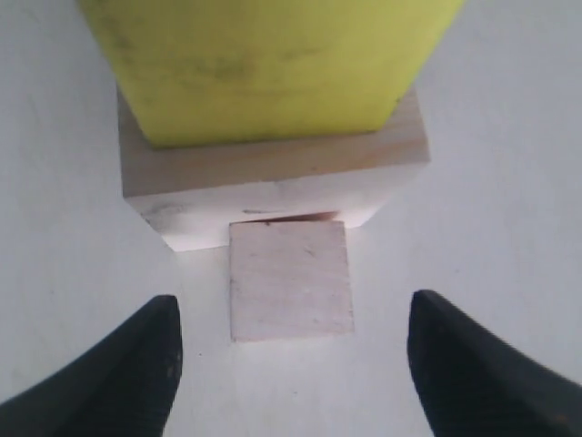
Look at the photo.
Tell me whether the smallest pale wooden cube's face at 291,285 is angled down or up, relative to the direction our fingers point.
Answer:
Up.
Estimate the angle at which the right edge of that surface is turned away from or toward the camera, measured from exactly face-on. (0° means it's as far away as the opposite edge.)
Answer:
7 deg away from the camera.
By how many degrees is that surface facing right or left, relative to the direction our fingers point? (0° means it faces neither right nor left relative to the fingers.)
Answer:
7 deg right.
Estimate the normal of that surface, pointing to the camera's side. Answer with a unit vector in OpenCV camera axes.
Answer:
x=0.12, y=-0.22, z=-0.97
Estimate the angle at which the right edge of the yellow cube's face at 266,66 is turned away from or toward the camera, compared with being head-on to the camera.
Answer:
7 deg away from the camera.
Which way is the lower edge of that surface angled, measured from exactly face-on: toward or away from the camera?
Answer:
Away from the camera.
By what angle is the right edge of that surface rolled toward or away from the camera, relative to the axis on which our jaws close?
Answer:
6 deg away from the camera.
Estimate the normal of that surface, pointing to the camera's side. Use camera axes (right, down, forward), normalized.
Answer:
x=0.09, y=0.97, z=-0.23
